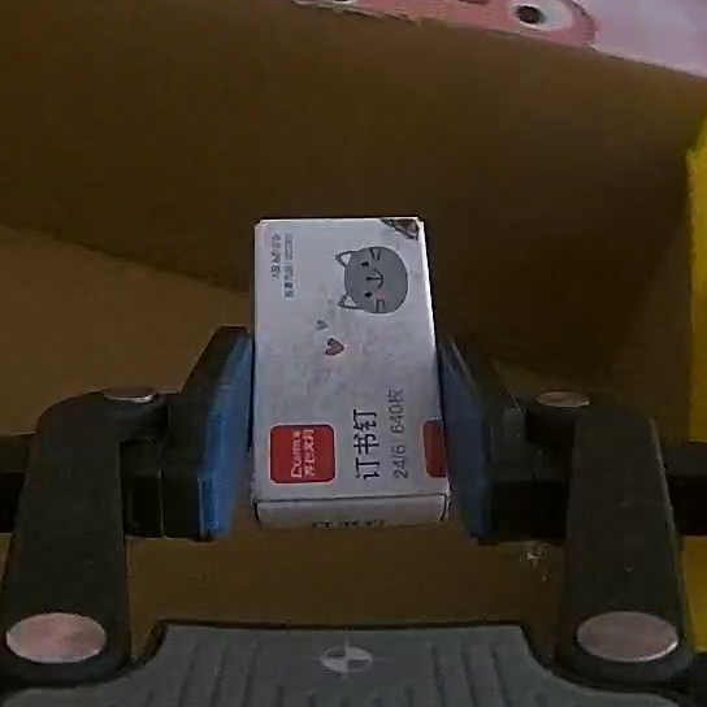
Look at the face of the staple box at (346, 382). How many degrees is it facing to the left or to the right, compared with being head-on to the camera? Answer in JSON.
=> {"direction": "right", "degrees": 1}
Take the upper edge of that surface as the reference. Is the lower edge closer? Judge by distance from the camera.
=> yes
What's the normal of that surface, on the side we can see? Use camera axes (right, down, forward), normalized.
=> x=0.02, y=-0.51, z=-0.86
